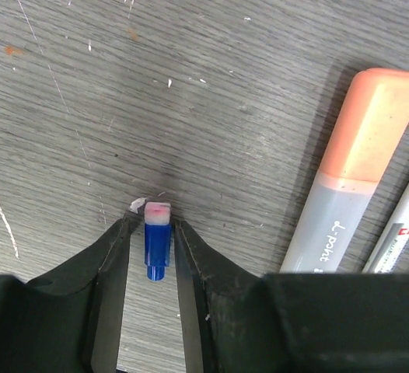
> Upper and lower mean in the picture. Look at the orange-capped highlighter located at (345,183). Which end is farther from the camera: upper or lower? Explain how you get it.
Ends: upper (395,70); lower (301,281)
Axis, lower to upper (right, down, forward): (0.20, -0.90, -0.39)
Result: Lower.
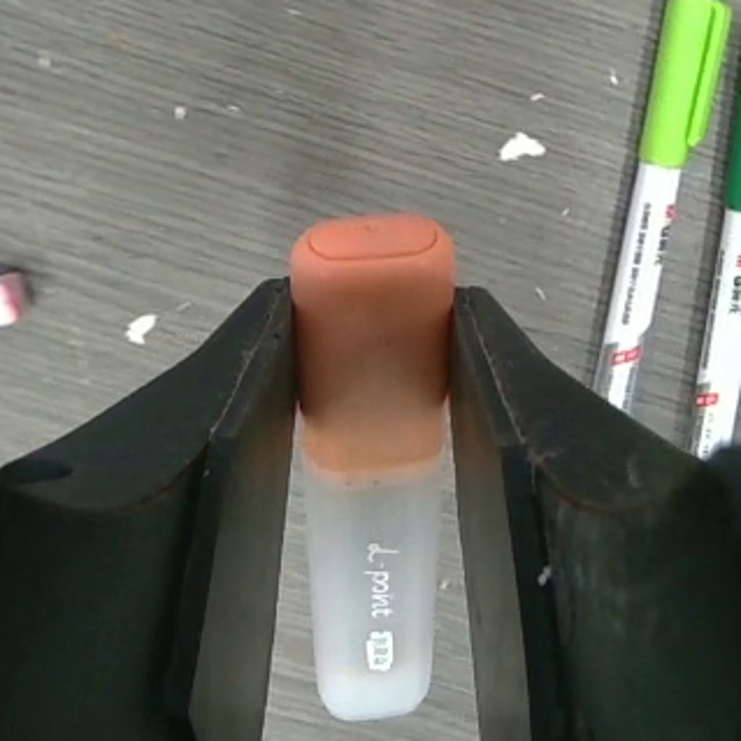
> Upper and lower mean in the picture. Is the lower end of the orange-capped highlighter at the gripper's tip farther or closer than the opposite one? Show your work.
Ends: lower (382,718); upper (365,215)
Axis, upper to lower (right, down, forward): (0.03, 0.74, 0.67)
Result: Farther.
